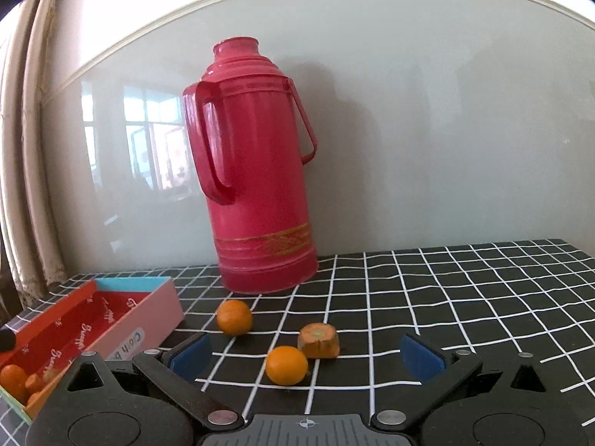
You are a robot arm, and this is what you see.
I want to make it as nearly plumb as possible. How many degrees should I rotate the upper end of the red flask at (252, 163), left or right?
turn it 1° left
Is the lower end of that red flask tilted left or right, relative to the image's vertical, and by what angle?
8° right
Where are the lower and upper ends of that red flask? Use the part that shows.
(273, 291) and (237, 37)
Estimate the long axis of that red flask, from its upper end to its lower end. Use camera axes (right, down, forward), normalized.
(0.13, 0.97, 0.22)
